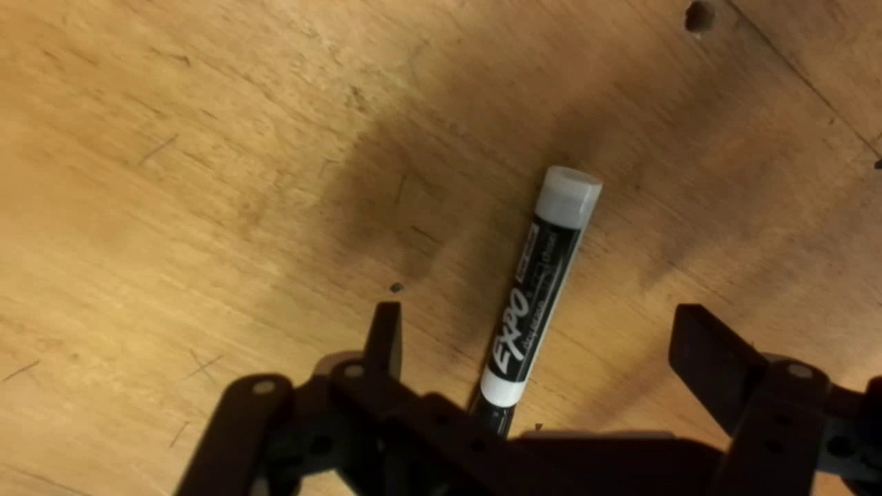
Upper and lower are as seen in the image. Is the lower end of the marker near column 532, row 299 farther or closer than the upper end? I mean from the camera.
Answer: Farther.
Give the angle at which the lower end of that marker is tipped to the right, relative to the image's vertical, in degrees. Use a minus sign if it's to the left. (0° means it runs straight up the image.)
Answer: -19
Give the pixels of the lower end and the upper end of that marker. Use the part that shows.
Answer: column 487, row 430 and column 576, row 170
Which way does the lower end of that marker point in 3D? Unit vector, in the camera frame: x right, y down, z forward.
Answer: (-0.22, 0.89, 0.39)
